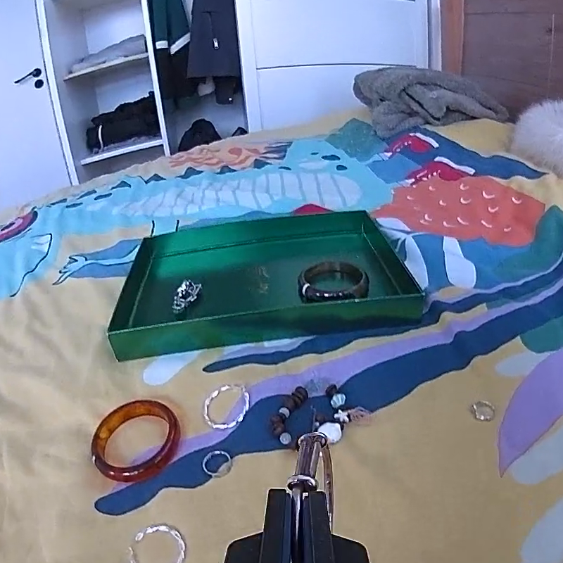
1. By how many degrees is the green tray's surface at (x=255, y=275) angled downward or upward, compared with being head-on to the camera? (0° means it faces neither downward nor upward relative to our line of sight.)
60° up
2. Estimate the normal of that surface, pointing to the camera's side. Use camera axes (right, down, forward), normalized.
x=-0.08, y=-0.86, z=-0.51
